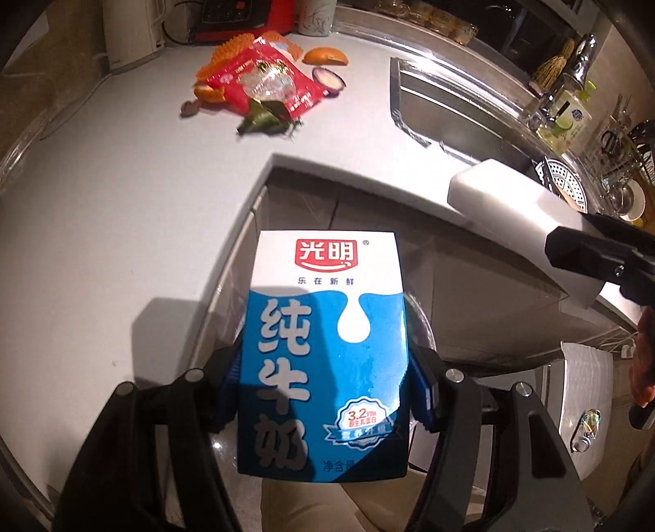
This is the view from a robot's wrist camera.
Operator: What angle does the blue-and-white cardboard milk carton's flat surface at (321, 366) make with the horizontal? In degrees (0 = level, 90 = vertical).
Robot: 11°.
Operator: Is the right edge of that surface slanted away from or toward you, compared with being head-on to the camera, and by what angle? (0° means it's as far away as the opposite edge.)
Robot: 0°.
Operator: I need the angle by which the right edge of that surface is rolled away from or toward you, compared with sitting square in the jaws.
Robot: Toward by 1°.
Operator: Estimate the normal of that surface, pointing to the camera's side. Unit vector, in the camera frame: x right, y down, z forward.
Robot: [0.02, -0.49, -0.87]
